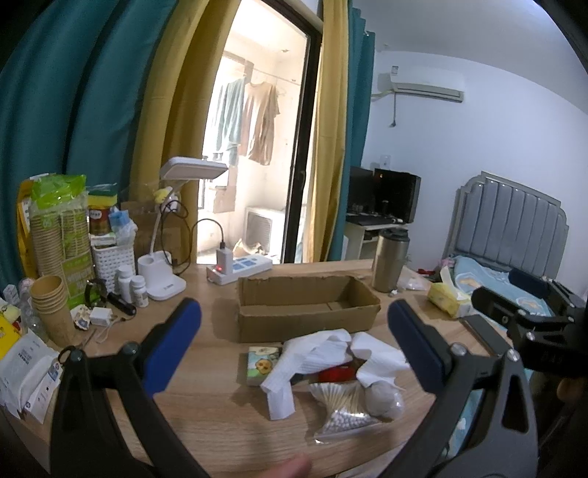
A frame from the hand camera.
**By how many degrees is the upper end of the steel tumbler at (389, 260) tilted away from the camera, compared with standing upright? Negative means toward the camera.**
-2

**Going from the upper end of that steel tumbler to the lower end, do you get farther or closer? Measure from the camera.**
farther

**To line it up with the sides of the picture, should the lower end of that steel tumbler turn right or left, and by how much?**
turn it 13° right

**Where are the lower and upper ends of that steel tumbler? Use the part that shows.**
(381, 292) and (395, 227)

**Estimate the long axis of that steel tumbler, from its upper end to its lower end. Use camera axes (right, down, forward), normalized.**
(-0.06, 0.95, 0.31)

